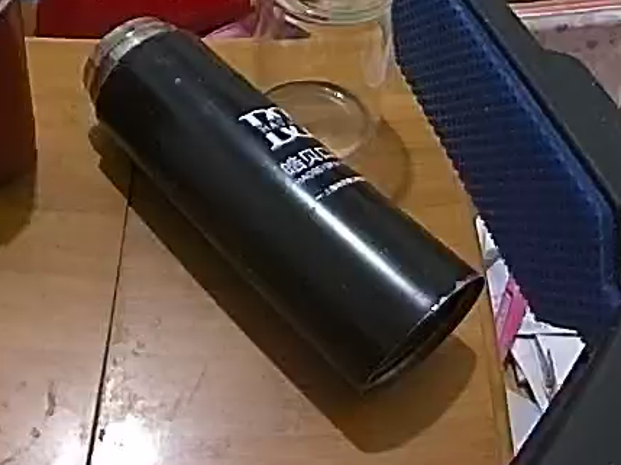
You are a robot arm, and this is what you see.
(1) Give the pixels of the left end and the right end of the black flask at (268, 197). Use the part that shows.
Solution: (105, 36) and (433, 348)
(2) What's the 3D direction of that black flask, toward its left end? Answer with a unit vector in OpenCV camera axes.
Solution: x=-0.66, y=-0.65, z=0.39
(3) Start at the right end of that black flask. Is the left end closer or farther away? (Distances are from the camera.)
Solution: Farther away.
